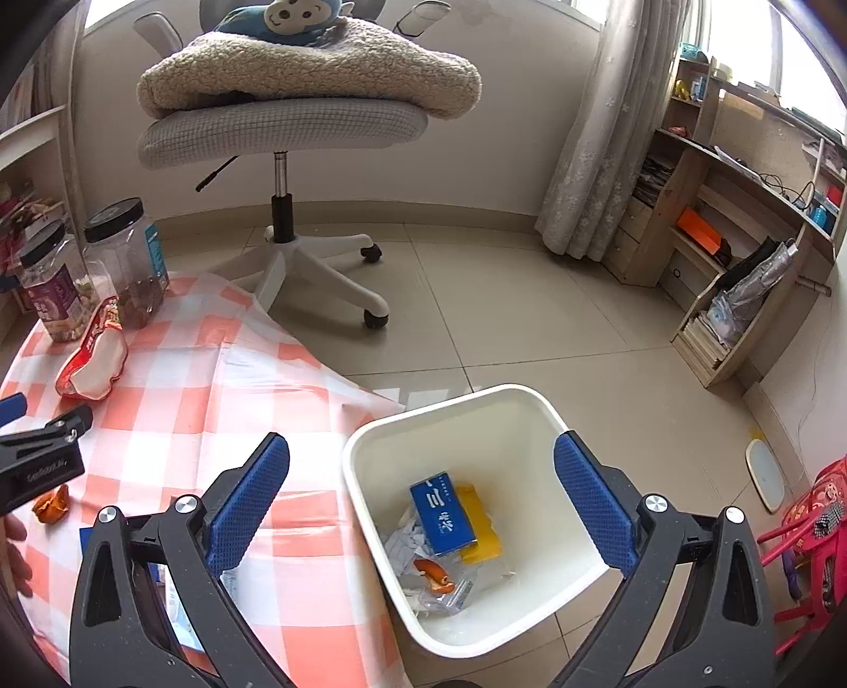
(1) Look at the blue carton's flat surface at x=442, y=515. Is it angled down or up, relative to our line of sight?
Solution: Up.
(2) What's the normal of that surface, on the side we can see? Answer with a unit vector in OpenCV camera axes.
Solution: x=-0.02, y=-0.69, z=-0.72
